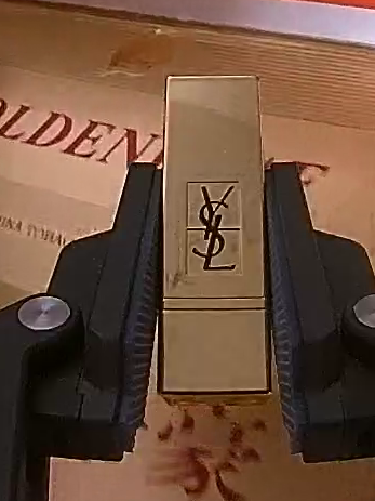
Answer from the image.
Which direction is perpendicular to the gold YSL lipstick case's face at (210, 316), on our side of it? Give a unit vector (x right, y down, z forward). (-0.23, -0.23, -0.95)
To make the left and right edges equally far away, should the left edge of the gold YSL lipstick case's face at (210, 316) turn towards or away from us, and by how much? turn it 11° towards us
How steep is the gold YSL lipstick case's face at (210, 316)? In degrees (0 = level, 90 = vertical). 2°
